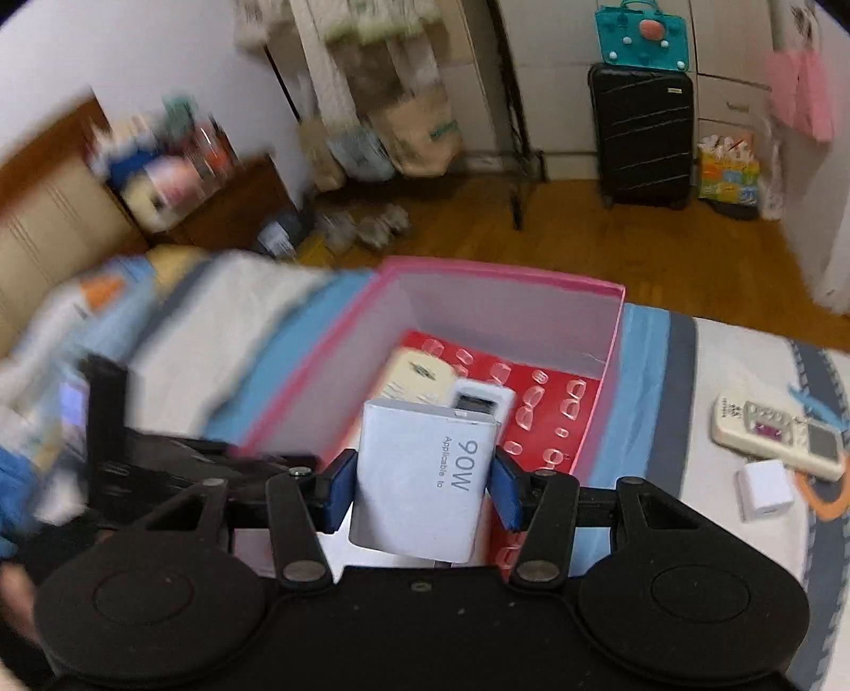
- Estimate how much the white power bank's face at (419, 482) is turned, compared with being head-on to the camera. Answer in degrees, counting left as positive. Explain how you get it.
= Normal (right, down, forward): x=-0.09, y=-0.12, z=-0.99
Result: 6
